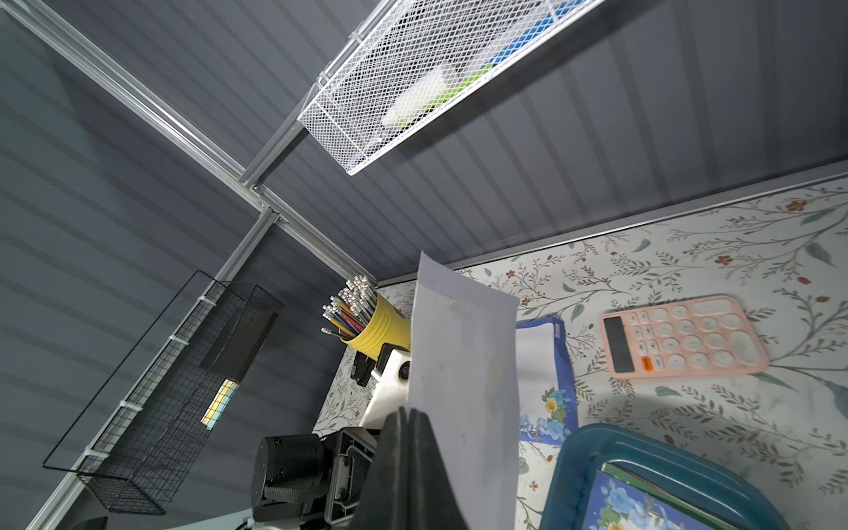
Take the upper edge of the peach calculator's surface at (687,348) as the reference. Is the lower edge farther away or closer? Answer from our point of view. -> closer
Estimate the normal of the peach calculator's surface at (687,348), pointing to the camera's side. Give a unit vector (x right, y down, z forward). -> [-0.59, -0.57, -0.57]
